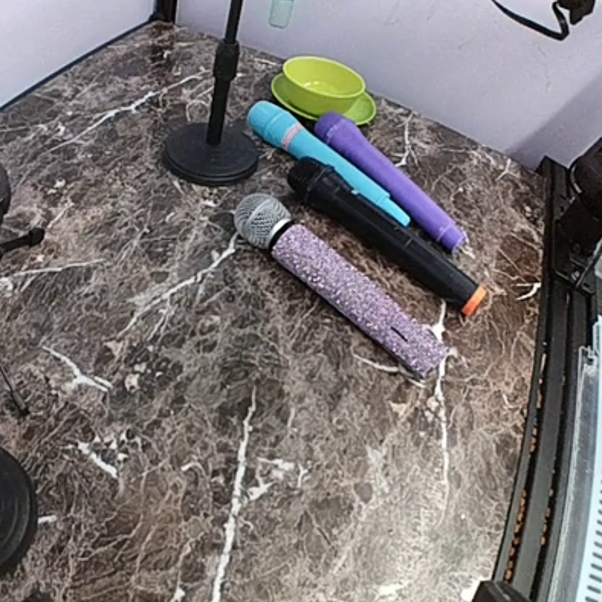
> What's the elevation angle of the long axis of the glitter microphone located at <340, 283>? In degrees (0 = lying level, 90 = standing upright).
2 degrees
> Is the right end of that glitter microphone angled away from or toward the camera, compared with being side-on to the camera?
toward the camera
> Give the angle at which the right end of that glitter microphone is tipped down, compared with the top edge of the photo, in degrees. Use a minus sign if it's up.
39
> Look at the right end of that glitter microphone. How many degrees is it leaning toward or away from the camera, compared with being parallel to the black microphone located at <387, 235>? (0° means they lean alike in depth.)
toward the camera by 2 degrees
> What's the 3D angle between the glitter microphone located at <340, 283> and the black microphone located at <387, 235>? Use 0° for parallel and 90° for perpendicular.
3 degrees
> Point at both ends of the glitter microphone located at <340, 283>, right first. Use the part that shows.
<438, 365> and <239, 205>
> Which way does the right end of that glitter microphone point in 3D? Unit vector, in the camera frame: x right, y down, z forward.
(0.75, 0.62, -0.23)
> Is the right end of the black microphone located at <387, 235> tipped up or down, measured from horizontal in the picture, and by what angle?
down by 37 degrees
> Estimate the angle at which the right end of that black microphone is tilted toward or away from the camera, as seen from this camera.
toward the camera by 8 degrees
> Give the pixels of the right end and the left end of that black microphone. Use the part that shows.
<478, 307> and <293, 167>
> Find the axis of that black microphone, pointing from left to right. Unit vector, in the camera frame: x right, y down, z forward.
(0.77, 0.61, -0.19)
